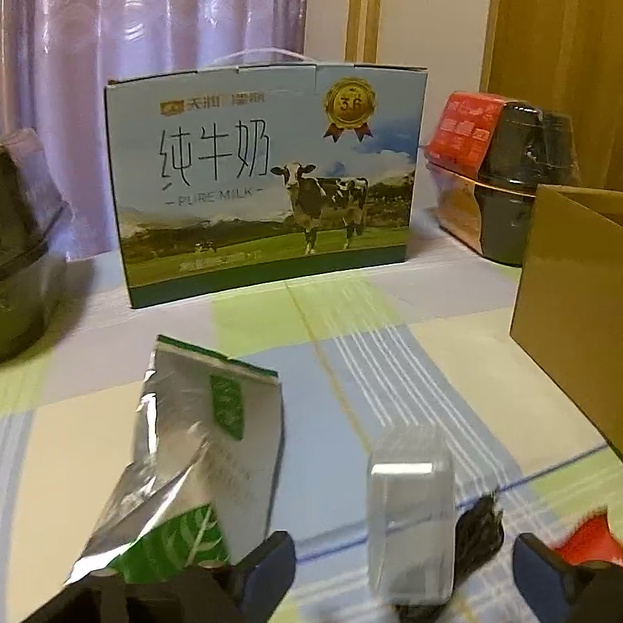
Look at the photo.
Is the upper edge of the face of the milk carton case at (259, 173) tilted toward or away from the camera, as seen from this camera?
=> Toward.
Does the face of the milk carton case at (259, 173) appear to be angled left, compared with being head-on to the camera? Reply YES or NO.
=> NO
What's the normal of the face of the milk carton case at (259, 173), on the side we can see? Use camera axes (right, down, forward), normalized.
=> (0.32, 0.44, -0.84)
